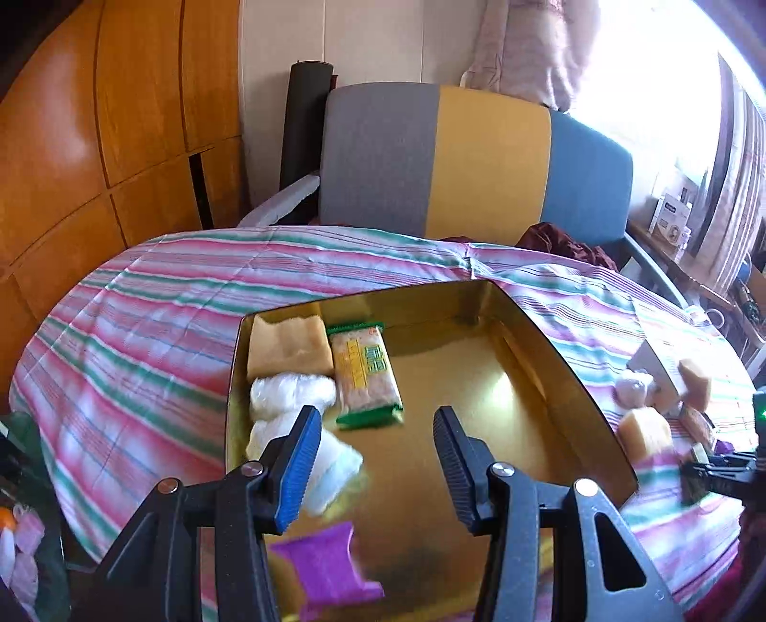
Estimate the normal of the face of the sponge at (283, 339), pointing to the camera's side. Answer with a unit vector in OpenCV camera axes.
x=0.01, y=-0.57, z=-0.82
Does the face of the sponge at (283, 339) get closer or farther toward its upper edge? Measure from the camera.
Farther
